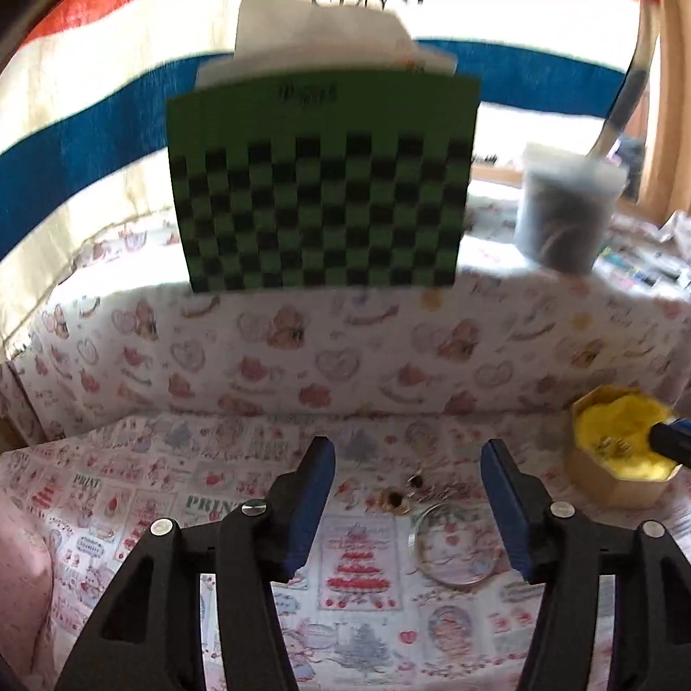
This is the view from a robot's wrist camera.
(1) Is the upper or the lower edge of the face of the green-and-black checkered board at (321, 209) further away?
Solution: lower
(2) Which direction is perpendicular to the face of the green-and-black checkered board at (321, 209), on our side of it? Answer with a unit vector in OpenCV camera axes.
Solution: [-0.04, 0.62, -0.78]
